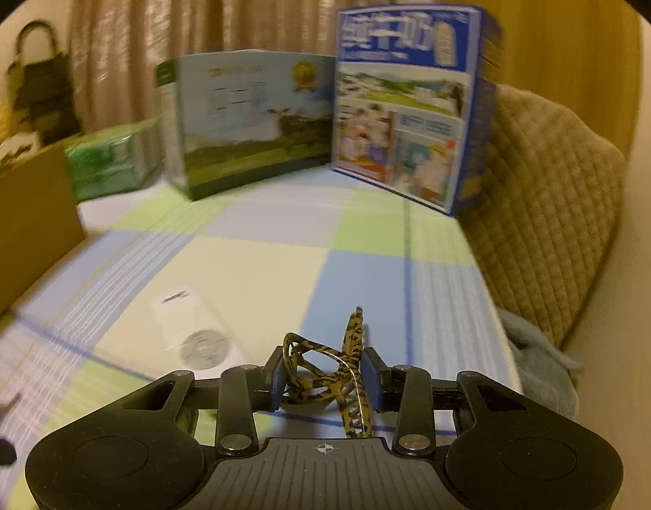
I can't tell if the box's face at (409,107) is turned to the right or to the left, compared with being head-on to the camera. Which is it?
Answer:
Left
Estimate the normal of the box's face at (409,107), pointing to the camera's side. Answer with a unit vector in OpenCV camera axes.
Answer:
[-0.73, 0.35, -0.59]
